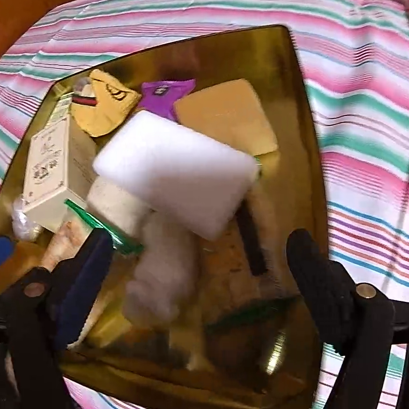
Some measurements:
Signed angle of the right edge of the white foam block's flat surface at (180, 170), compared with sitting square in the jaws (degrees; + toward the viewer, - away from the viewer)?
10
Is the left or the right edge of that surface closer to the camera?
the right edge
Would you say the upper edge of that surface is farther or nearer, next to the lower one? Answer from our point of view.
farther
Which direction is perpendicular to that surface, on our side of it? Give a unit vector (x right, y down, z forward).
x=-0.15, y=-0.31, z=-0.94
